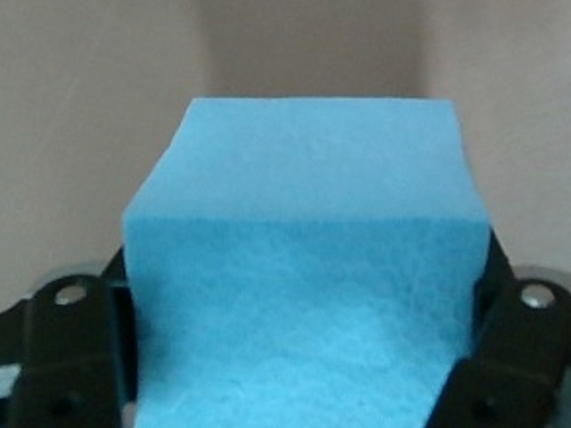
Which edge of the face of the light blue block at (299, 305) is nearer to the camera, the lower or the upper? the upper edge
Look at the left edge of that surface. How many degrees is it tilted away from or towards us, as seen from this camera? away from us by 2°
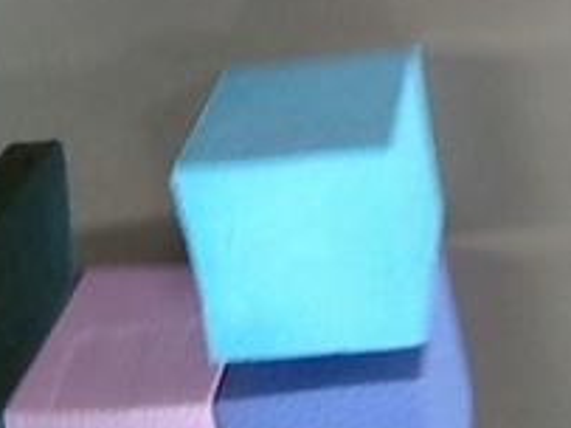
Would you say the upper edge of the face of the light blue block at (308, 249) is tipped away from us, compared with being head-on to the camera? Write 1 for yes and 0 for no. 0
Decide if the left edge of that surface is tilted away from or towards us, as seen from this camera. away from us
